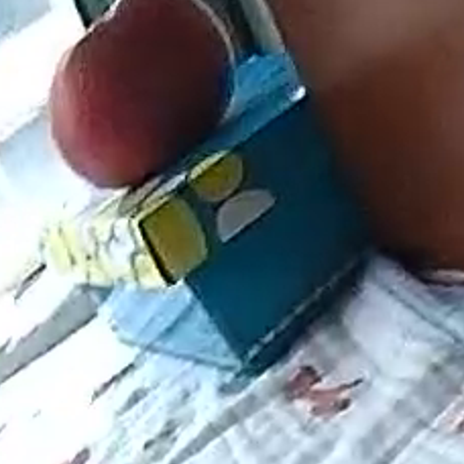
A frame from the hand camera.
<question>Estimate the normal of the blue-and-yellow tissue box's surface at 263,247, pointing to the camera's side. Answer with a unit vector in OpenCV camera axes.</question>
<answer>x=0.30, y=0.06, z=-0.95</answer>
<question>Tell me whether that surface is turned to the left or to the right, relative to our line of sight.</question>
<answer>Right.</answer>
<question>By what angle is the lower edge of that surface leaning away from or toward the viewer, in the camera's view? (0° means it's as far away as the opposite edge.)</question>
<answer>Away by 5 deg.</answer>
